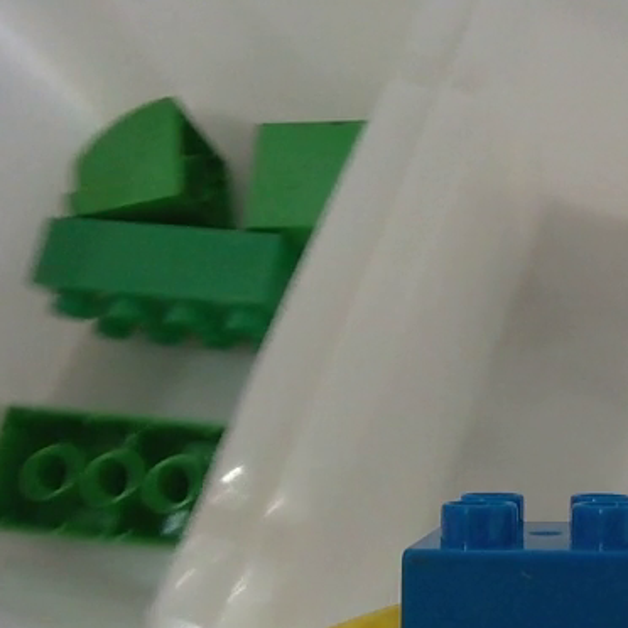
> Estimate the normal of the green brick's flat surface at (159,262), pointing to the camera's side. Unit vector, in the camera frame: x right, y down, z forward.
x=-0.35, y=-0.35, z=-0.87
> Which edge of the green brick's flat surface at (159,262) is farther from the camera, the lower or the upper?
upper
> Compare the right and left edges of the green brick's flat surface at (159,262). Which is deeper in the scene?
left
